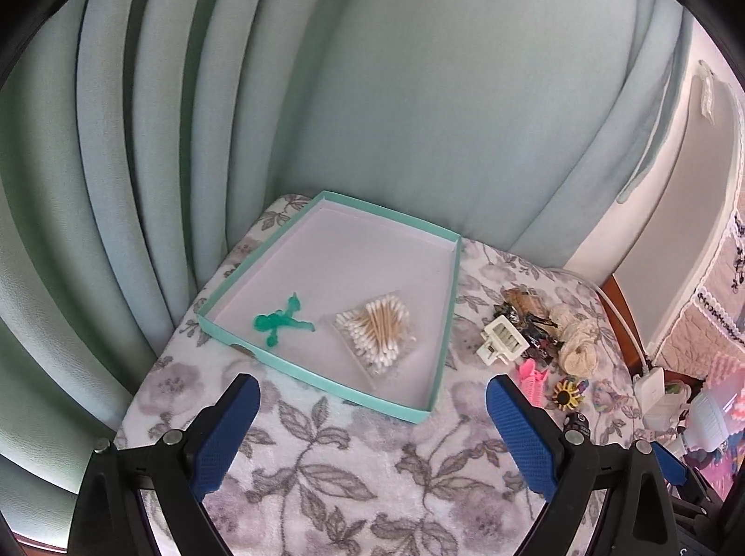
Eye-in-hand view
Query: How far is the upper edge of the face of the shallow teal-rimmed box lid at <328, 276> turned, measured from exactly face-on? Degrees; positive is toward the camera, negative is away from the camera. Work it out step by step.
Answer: Normal (right, down, forward): [0.18, -0.73, -0.66]
Result: -47
